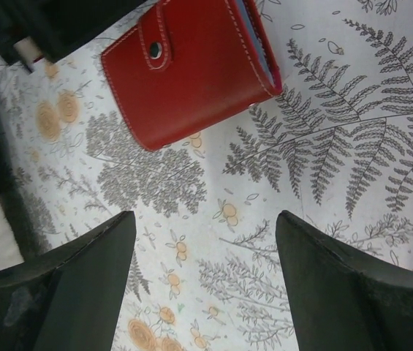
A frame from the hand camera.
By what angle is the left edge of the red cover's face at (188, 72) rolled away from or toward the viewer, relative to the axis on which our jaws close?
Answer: 28 degrees away
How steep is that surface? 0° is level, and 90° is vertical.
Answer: 7 degrees
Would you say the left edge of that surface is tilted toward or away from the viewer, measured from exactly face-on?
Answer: away
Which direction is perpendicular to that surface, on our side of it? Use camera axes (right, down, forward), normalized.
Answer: [-0.48, 0.36, -0.80]
